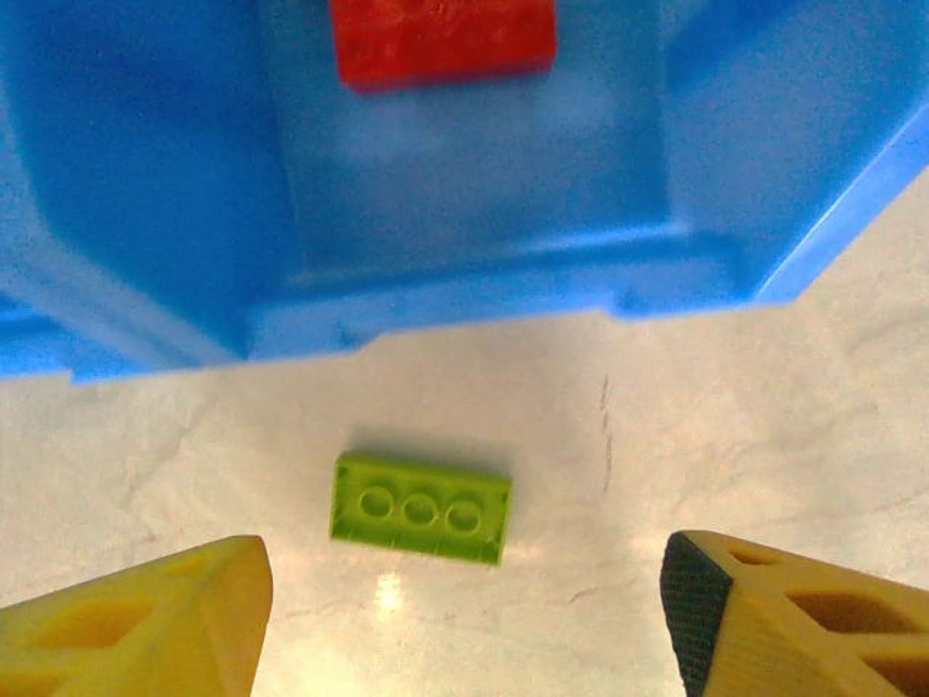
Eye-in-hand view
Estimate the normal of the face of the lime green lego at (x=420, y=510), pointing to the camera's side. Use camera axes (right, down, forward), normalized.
(-0.08, 0.19, -0.98)
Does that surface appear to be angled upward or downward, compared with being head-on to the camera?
downward
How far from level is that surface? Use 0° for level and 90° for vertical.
2 degrees
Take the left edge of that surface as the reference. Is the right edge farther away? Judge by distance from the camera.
no
